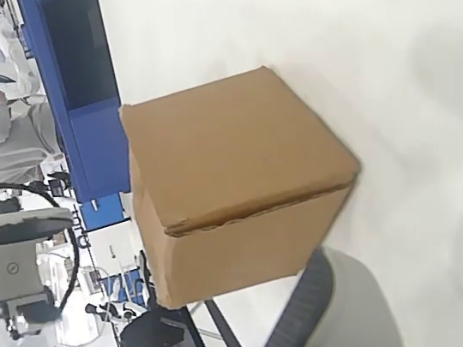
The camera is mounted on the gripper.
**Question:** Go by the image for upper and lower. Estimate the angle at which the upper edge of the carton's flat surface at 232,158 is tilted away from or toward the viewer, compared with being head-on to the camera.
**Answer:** 45° away from the viewer

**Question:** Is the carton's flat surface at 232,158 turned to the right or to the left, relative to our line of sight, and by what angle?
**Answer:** 6° to the right

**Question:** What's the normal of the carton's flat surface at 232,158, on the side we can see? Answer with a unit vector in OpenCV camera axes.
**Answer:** [0.07, -0.69, -0.72]

